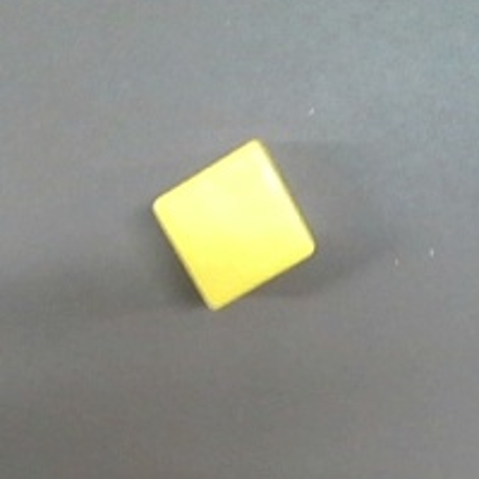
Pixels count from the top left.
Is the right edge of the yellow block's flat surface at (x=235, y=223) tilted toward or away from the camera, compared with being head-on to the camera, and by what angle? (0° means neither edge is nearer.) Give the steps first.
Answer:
Normal (right, down, forward): x=-0.09, y=0.05, z=-0.99
Result: 6 degrees toward
